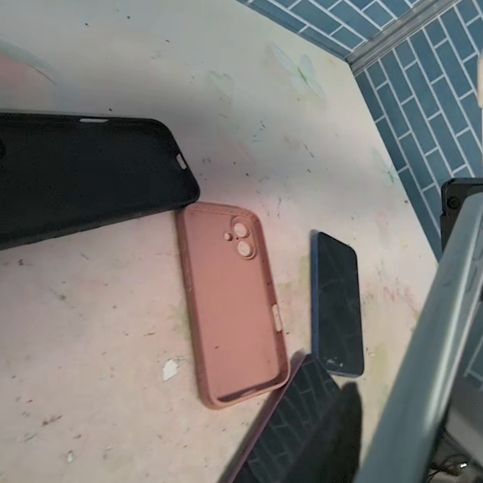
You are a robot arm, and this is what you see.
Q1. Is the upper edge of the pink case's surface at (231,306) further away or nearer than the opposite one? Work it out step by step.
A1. Normal (right, down, forward): (0.63, -0.39, -0.68)
Result: Further away

